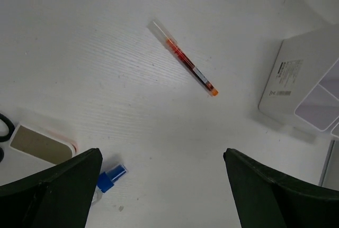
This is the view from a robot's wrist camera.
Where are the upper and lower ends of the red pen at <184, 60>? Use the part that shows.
<150, 22> and <216, 95>
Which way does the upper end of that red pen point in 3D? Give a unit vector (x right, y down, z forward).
x=-0.69, y=-0.64, z=-0.32
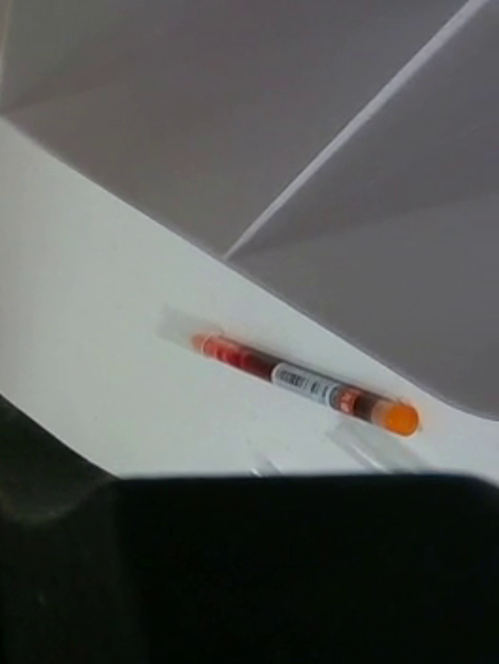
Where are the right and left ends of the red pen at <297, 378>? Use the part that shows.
<418, 425> and <192, 338>
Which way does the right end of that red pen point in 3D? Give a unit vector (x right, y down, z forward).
x=0.62, y=0.21, z=-0.76
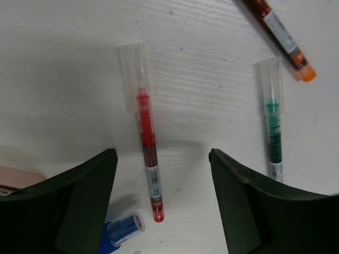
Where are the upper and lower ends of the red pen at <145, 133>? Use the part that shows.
<129, 45> and <162, 221>
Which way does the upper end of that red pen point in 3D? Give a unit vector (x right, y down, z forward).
x=-0.13, y=-0.93, z=-0.35
